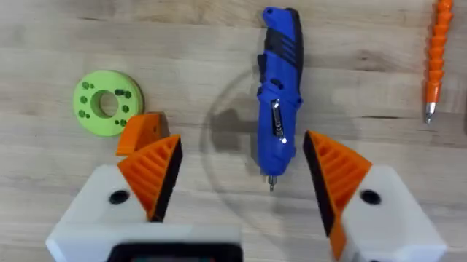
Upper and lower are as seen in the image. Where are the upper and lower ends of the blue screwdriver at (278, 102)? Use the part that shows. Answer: (287, 7) and (270, 191)
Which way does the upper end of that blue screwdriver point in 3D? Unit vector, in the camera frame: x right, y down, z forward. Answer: [0.08, -0.99, -0.09]
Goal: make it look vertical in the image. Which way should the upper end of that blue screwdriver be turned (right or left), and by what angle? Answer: turn it left by 5 degrees
